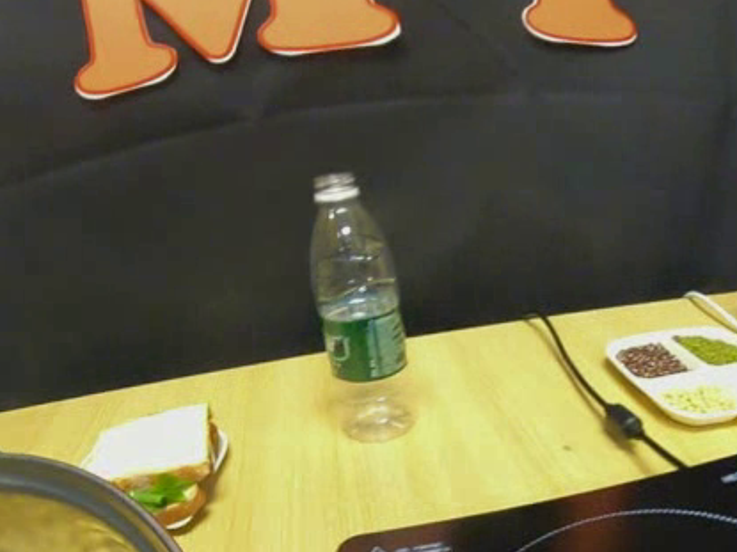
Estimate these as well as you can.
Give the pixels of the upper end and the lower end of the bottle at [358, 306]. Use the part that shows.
[333, 173] and [379, 441]
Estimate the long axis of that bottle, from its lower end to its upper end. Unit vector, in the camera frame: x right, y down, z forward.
x=-0.14, y=-0.98, z=-0.11
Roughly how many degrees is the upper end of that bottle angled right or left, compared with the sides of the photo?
Left by 10°
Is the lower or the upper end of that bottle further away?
The lower end
